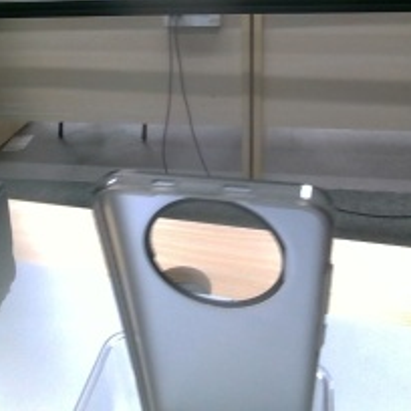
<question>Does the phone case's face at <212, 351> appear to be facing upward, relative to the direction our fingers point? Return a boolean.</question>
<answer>false</answer>
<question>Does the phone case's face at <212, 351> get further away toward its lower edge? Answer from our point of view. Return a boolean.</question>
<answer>true</answer>
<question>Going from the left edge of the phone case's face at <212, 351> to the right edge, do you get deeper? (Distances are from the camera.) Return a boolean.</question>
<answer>false</answer>
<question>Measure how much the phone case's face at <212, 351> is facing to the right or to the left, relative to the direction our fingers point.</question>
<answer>left by 13°</answer>
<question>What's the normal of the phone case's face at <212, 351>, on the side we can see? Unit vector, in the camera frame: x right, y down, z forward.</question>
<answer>x=-0.17, y=0.61, z=-0.77</answer>
